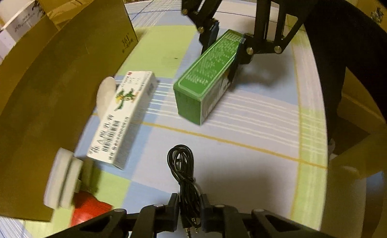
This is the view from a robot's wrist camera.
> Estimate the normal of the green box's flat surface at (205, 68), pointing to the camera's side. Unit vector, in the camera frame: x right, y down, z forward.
x=-0.05, y=-0.41, z=-0.91
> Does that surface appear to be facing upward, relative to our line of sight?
Yes
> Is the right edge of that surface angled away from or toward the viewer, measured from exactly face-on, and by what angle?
0°
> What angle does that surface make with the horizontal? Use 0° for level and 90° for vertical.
7°
